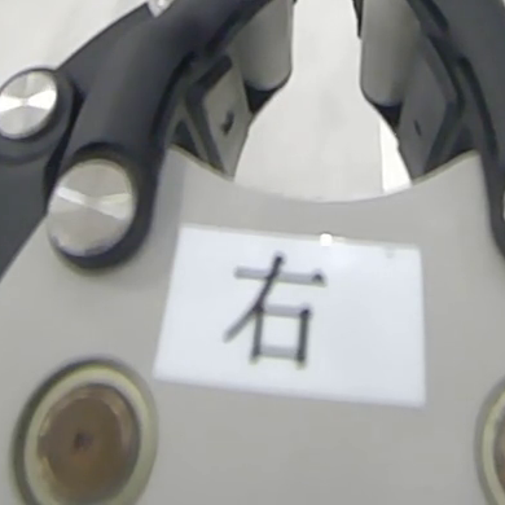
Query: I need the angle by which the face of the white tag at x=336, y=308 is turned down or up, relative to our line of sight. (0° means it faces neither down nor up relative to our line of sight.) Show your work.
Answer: Normal (right, down, forward): (-0.09, -0.18, -0.98)
Result: 7 degrees up
